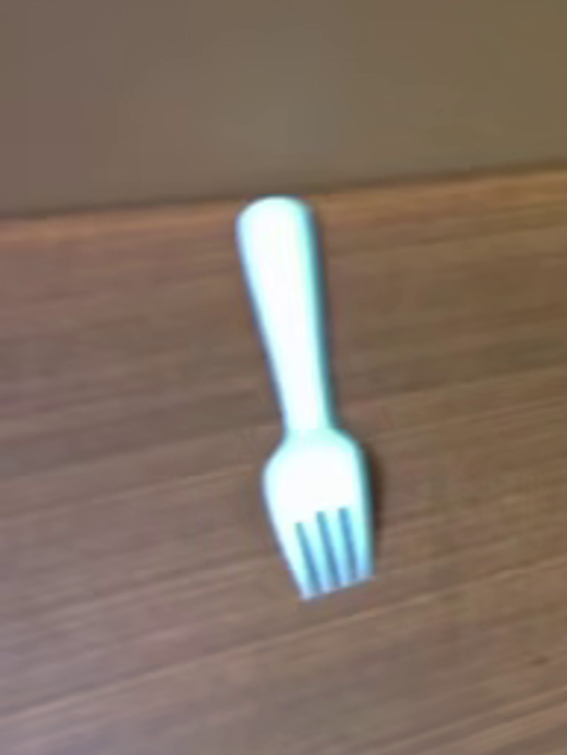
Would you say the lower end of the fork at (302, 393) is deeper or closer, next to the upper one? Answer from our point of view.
Closer
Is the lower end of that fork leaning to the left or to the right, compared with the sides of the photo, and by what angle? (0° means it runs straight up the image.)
Right by 10°
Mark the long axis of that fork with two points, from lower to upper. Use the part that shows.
(337, 589) and (268, 198)
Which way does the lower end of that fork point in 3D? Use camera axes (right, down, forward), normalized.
x=0.14, y=0.81, z=-0.57
